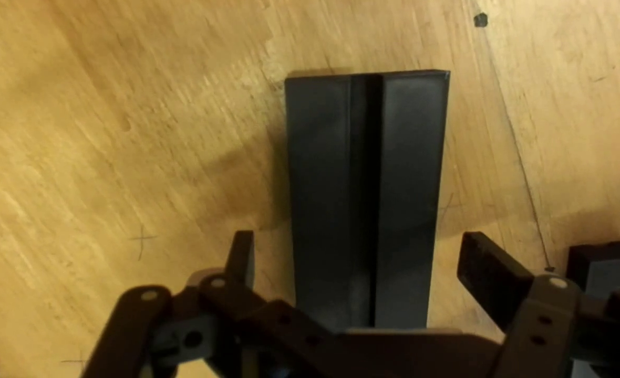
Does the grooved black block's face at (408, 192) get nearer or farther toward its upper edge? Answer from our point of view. nearer
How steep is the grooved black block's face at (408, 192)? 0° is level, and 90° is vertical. 1°
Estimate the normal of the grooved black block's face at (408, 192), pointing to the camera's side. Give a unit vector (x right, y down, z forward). x=0.04, y=0.35, z=-0.94
